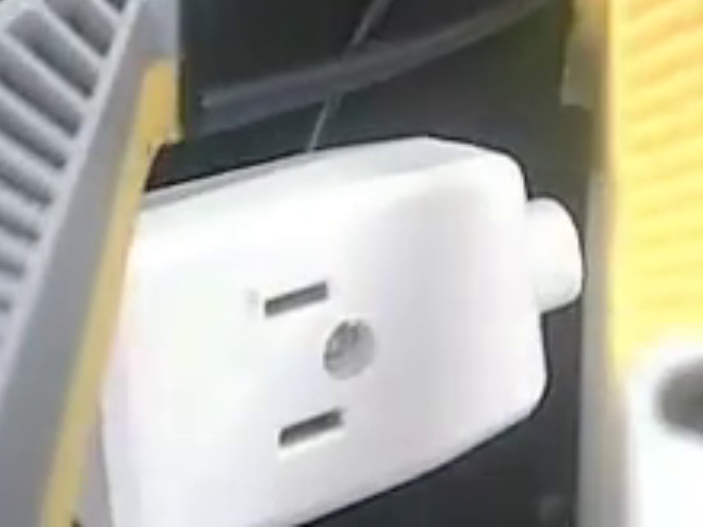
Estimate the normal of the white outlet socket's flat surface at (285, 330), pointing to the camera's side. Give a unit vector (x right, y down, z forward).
(0.52, 0.14, -0.84)

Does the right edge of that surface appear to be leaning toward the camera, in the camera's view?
No

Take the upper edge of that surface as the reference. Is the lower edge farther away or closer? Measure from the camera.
Farther away

